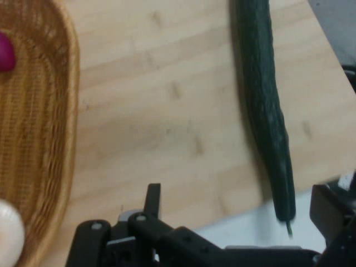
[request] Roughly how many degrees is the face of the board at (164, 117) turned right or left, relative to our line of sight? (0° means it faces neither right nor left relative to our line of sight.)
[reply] left by 2 degrees
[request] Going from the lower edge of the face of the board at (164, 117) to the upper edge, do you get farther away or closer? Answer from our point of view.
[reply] farther away
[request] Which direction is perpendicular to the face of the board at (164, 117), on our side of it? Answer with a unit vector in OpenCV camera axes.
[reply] x=0.00, y=-0.27, z=-0.96
